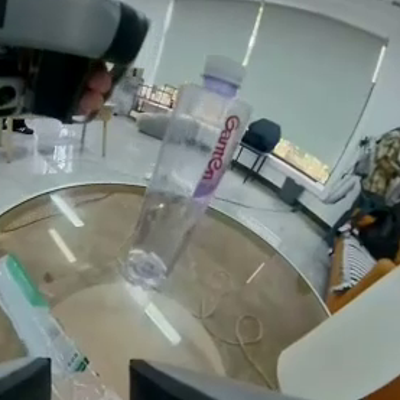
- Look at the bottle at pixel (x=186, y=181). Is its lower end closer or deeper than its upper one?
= Deeper
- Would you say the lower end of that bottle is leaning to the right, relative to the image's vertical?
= No
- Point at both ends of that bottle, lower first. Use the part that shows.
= (x=136, y=286) and (x=231, y=59)
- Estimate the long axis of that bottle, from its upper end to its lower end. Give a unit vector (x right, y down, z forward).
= (-0.41, 0.81, 0.42)
